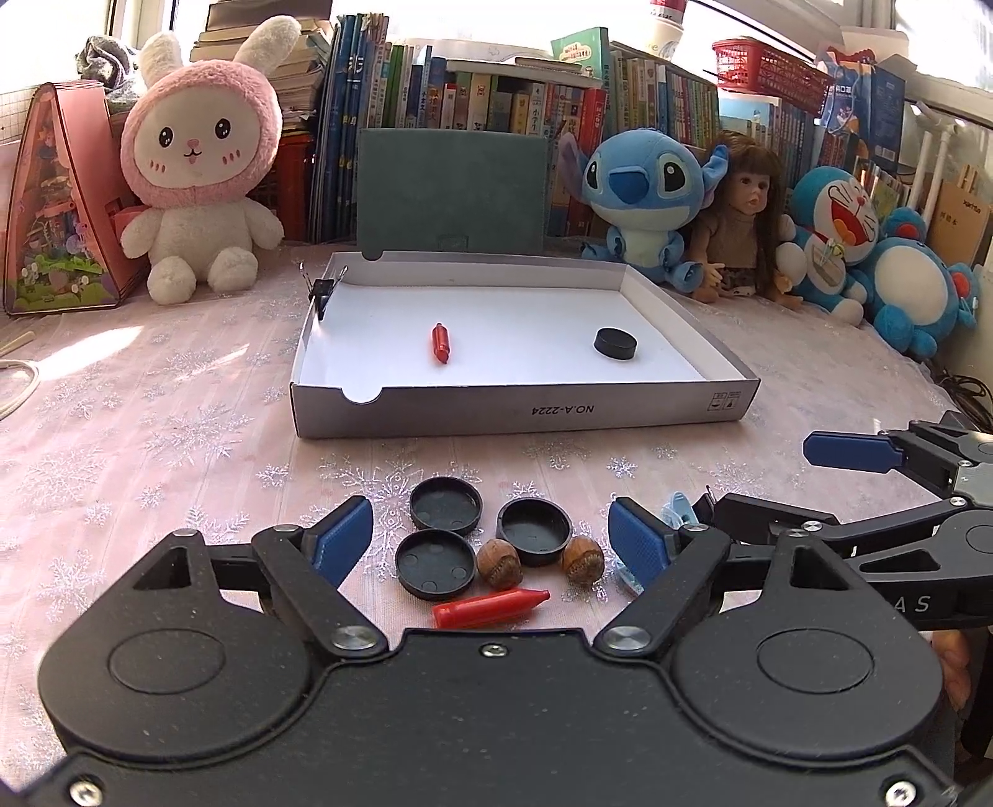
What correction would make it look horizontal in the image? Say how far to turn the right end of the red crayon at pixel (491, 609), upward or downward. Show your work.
Ends: right (550, 595); left (433, 621)
Result: Turn it 12 degrees downward
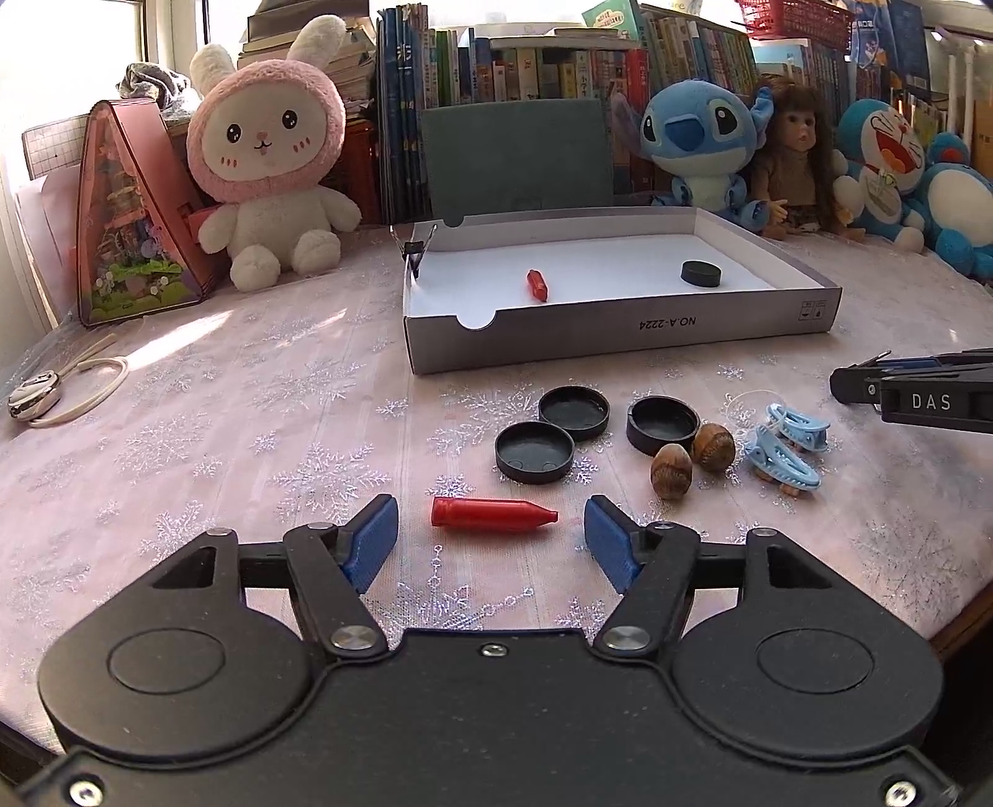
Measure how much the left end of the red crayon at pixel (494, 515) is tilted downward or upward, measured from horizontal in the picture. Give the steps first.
Ends: left (431, 511); right (557, 517)
Result: 3 degrees upward
